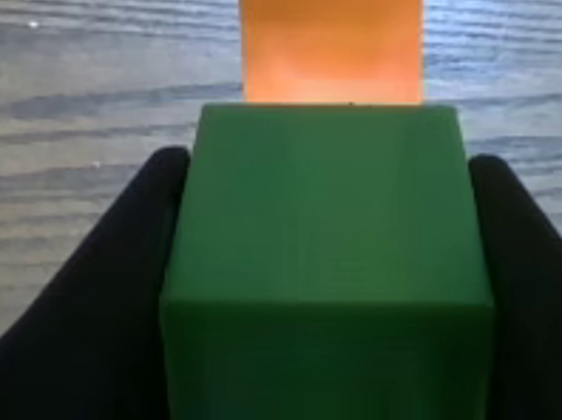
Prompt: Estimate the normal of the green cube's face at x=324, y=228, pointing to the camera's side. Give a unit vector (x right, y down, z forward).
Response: (-0.01, -0.67, -0.74)

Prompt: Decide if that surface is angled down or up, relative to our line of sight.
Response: up

